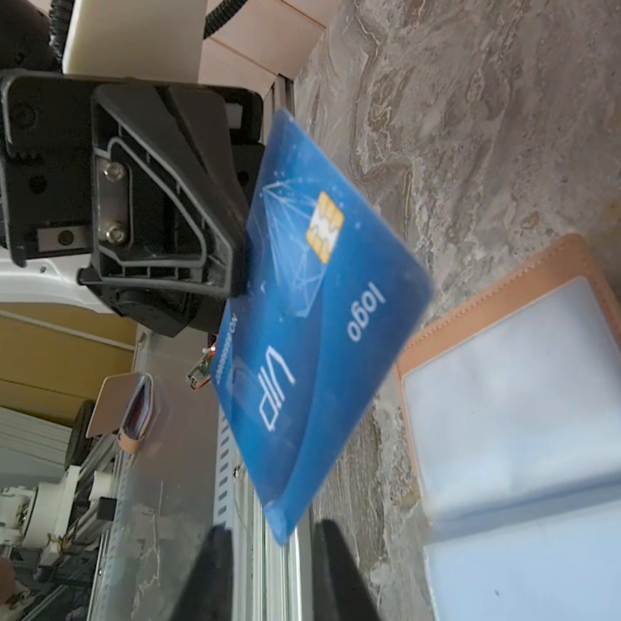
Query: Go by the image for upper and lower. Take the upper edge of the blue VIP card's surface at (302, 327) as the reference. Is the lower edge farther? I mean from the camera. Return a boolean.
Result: True
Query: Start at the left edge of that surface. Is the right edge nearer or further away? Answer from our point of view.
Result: Nearer.
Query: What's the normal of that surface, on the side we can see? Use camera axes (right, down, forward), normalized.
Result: (-0.82, 0.13, -0.56)
